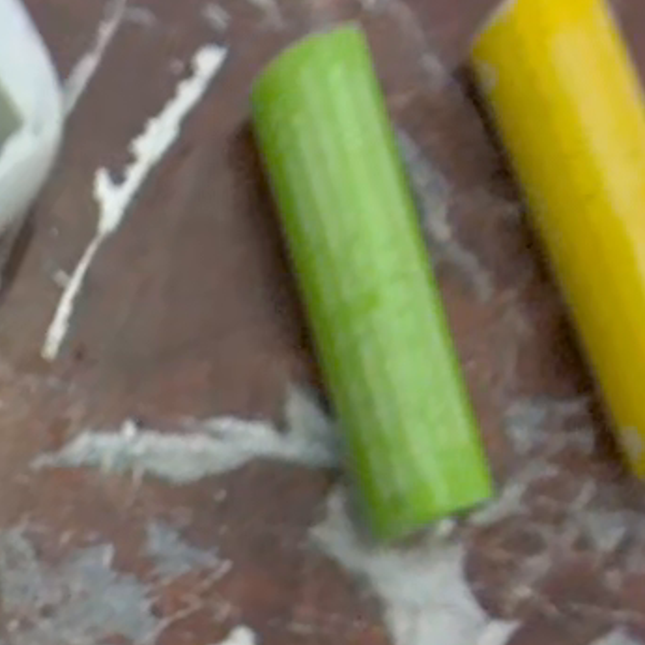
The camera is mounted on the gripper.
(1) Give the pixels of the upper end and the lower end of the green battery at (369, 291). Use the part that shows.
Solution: (298, 42) and (436, 524)
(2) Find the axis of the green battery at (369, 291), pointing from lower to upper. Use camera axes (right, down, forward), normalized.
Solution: [-0.33, -0.91, 0.26]
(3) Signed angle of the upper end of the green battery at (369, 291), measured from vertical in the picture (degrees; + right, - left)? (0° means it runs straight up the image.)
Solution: -16
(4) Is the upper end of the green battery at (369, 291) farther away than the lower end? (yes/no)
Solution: yes
